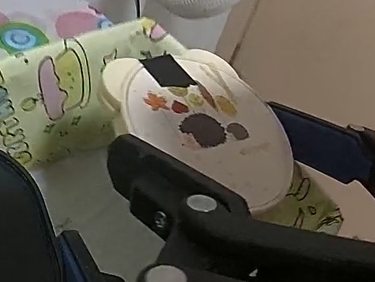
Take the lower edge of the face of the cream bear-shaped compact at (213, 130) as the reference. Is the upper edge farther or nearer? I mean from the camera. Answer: farther
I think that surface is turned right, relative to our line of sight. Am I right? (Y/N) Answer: Y
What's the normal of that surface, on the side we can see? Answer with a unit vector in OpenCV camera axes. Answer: x=0.42, y=-0.62, z=-0.66
